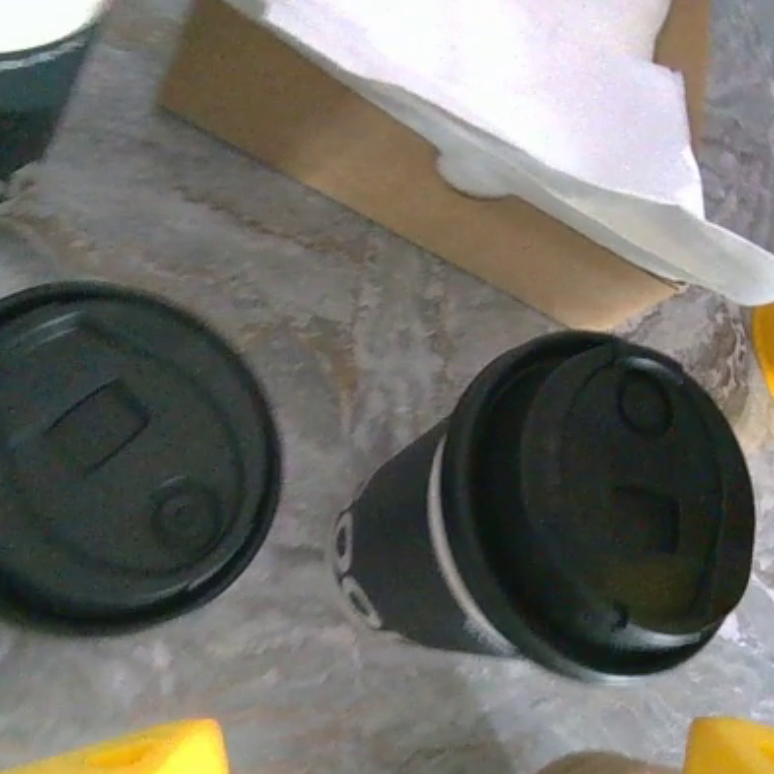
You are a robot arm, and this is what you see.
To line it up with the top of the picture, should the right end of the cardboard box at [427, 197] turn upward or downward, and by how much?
Turn it 30° up.

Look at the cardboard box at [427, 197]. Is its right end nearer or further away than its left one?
Further away.

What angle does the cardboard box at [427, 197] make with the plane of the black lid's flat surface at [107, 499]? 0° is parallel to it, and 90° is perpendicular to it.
5°.

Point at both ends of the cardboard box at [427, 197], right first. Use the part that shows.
[650, 329] and [176, 51]

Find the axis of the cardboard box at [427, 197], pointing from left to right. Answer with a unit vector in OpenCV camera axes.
(0.86, 0.38, 0.35)

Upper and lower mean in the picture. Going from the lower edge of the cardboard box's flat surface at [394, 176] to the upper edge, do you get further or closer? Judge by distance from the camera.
Closer.

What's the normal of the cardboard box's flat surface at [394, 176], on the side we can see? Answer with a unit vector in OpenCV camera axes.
(-0.24, 0.89, -0.38)

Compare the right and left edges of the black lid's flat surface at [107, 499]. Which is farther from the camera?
Right.

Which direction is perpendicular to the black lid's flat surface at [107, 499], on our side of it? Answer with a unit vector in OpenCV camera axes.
(0.51, -0.16, -0.84)

